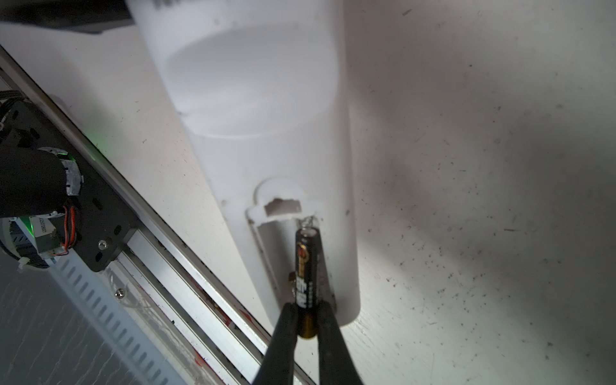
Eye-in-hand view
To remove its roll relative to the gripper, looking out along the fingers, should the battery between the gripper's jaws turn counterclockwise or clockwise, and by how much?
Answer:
0 deg
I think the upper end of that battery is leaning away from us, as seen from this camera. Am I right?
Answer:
no
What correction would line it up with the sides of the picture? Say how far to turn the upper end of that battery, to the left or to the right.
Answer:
0 deg
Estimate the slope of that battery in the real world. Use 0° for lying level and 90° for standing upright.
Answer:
17 deg
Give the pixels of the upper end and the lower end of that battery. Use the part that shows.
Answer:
307,227 and 307,338
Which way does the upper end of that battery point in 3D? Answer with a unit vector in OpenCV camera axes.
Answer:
[0.00, -0.95, -0.30]
